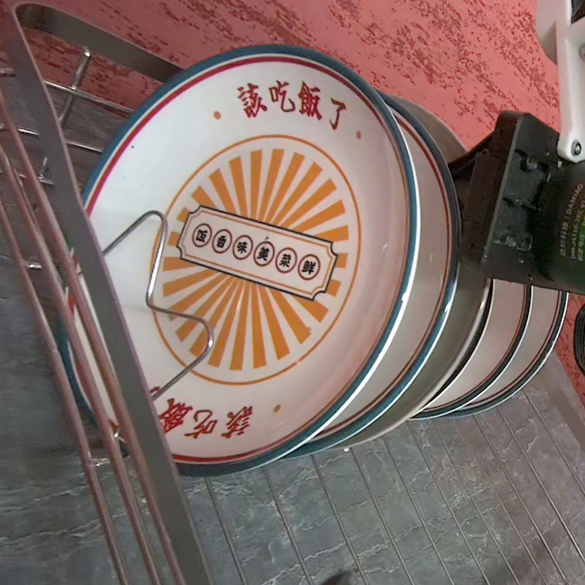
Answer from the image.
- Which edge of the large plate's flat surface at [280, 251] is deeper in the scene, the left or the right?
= Left
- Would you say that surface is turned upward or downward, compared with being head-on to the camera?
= Up
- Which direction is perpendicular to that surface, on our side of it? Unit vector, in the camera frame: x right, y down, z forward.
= x=-0.67, y=-0.23, z=-0.70
